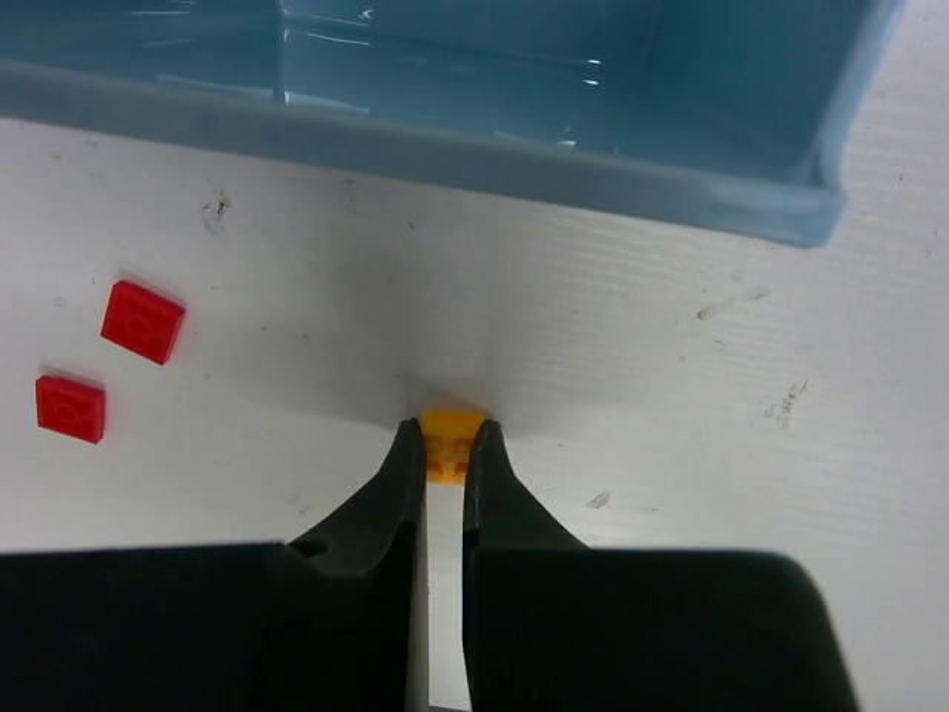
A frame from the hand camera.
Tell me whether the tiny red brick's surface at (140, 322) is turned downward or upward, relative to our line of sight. Downward.
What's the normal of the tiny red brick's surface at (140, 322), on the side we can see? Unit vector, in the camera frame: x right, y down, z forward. [-0.04, 0.46, -0.89]
